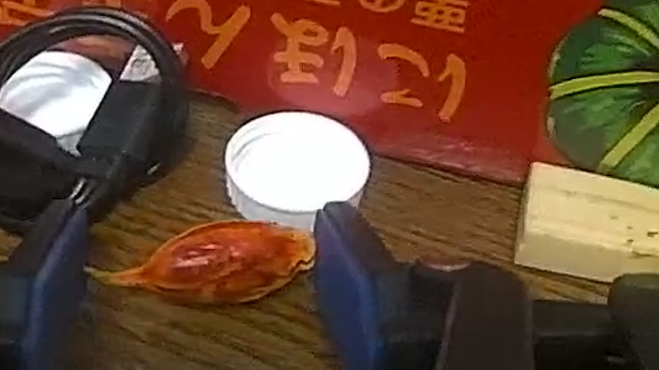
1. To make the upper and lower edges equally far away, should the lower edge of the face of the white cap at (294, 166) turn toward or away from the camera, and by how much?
Turn it away from the camera by 41 degrees
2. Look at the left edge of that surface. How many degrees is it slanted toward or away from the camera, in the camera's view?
Toward the camera by 3 degrees
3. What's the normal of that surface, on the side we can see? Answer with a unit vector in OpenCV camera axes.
x=0.06, y=-0.64, z=-0.76
